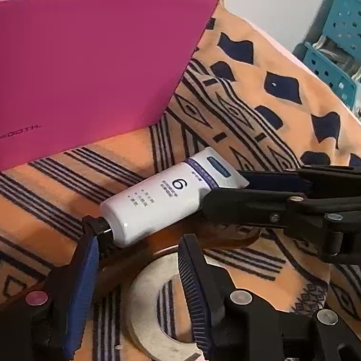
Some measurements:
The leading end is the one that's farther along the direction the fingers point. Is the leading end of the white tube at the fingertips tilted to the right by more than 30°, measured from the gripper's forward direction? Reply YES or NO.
YES
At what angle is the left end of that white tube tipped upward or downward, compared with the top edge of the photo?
down by 33°
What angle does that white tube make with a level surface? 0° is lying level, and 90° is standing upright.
1°
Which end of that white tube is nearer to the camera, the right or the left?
left
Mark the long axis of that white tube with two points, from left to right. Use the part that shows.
109,233 and 232,155
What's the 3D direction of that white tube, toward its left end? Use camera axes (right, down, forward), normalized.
x=-0.69, y=0.43, z=-0.59
